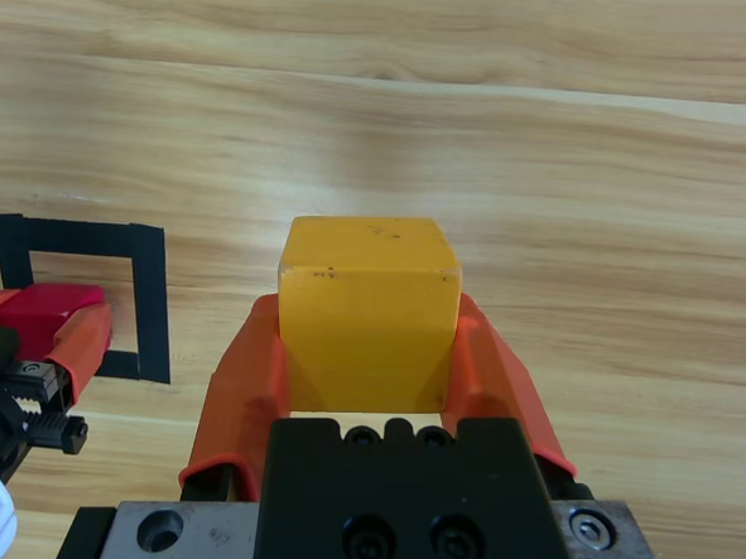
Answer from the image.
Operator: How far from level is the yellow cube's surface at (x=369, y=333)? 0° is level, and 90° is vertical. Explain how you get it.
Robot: Normal (right, down, forward): [0.04, 0.40, -0.91]
Up: [0.01, 0.34, -0.94]
Result: 5 degrees.
